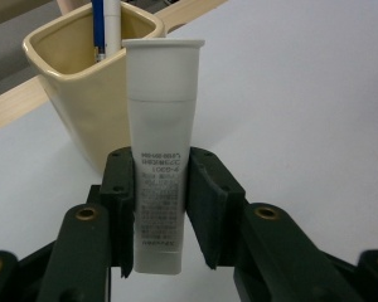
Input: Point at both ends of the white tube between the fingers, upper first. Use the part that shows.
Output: 163,38 and 160,274
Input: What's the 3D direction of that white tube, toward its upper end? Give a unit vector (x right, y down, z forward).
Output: x=0.04, y=-0.95, z=-0.32
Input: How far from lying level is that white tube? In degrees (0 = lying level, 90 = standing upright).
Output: 56°
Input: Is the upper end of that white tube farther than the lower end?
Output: no
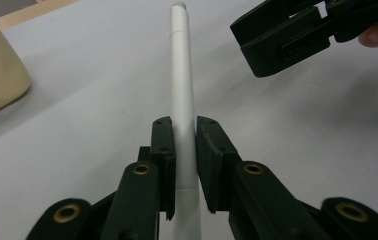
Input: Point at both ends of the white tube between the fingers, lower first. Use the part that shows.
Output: 190,239 and 176,3
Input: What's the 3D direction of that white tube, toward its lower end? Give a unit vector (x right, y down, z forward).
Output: x=0.06, y=0.92, z=-0.39
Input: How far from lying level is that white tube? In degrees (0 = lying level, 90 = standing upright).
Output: 14°
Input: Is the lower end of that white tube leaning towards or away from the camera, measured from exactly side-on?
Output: towards the camera
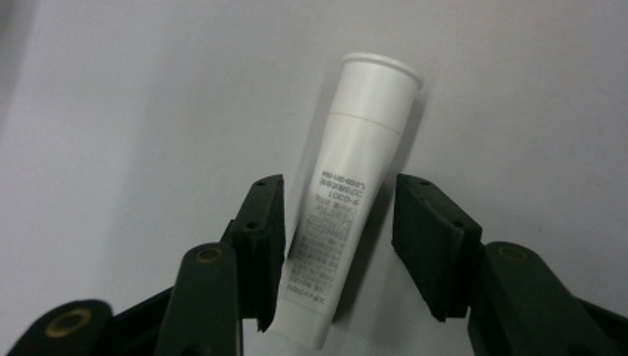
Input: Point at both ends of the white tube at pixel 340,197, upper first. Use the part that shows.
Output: 387,57 and 292,342
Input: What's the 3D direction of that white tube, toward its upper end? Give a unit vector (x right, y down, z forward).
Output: x=0.31, y=-0.95, z=-0.06
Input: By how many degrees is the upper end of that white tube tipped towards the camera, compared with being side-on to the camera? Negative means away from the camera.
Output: 7
